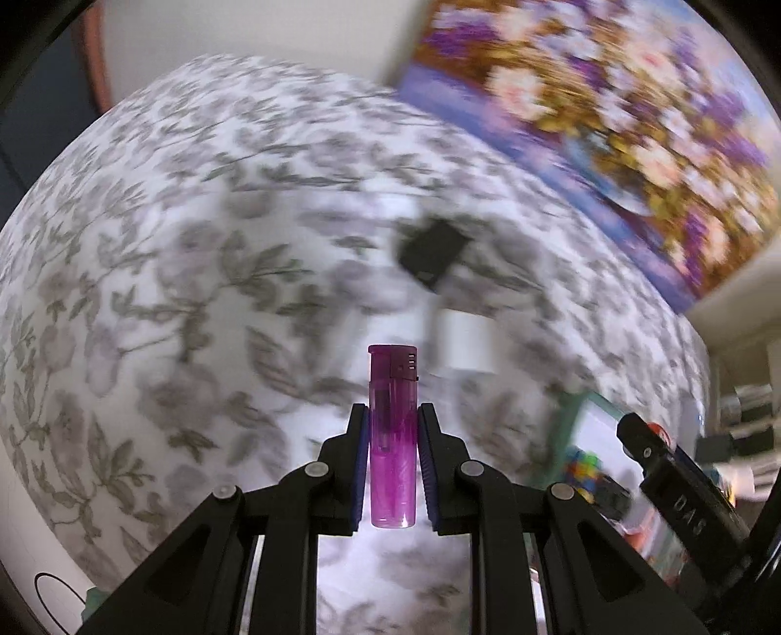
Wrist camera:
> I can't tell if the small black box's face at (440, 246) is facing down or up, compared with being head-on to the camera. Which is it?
up
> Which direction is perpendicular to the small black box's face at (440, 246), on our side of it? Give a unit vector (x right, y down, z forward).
x=0.26, y=-0.41, z=-0.87
